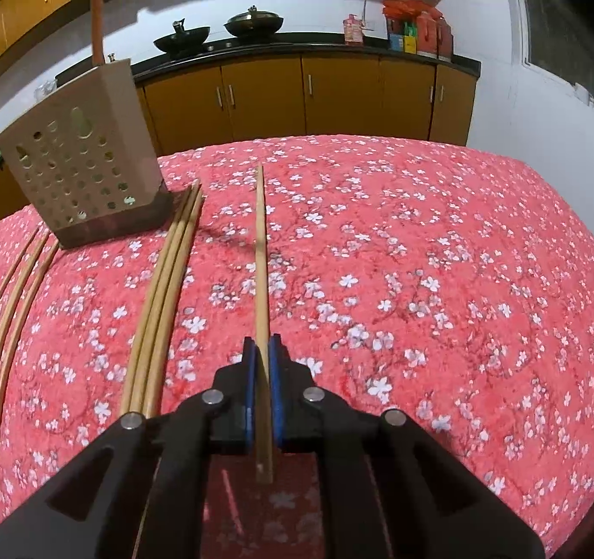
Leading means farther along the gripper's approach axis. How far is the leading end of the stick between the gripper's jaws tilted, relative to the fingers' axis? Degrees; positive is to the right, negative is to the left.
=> -1
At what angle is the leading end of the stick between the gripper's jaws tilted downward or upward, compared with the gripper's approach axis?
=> 34° up
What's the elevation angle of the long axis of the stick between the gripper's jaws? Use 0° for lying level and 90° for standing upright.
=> 1°
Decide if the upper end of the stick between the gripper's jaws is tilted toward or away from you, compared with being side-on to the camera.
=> away
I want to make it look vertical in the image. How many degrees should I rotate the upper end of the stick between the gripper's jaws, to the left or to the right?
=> turn it 1° right
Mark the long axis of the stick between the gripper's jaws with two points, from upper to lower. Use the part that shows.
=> (260, 164) and (264, 483)
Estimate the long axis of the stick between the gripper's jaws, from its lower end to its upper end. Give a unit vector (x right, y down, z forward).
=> [-0.10, -0.75, 0.65]
